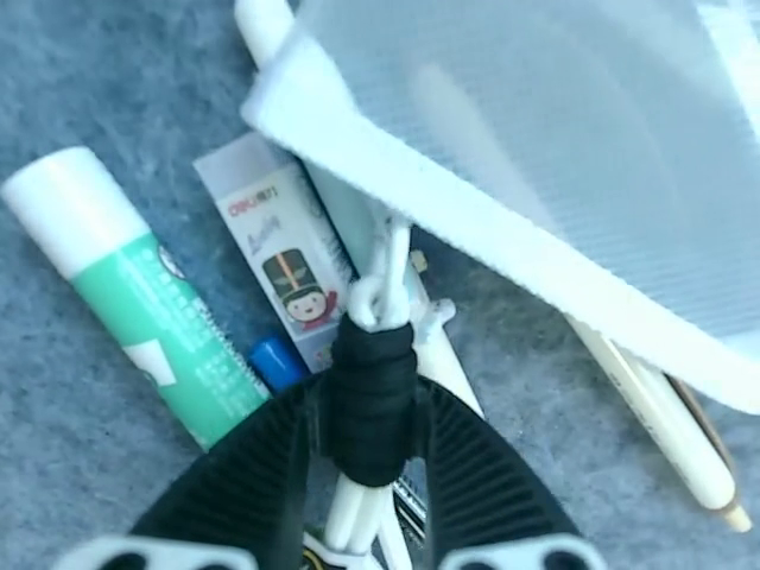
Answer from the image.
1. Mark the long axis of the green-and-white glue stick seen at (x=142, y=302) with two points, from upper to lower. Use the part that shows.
(x=34, y=161) and (x=237, y=425)
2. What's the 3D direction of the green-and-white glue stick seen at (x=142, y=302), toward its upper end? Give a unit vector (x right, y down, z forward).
(-0.53, -0.82, -0.22)
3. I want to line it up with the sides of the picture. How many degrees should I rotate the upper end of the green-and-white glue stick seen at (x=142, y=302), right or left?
Turn it 38 degrees right
